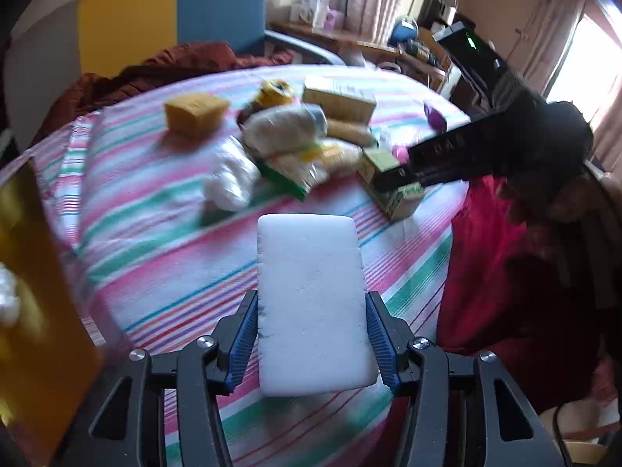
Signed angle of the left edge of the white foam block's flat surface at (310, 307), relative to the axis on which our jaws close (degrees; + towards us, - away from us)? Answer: 8
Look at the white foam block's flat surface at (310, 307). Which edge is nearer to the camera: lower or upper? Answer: The lower edge
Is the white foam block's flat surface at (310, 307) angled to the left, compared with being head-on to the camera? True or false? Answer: False
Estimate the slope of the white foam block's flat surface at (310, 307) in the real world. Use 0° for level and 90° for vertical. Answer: 9°
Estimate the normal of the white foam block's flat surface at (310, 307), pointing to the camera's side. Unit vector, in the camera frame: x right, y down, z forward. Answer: [0.15, -0.44, -0.89]
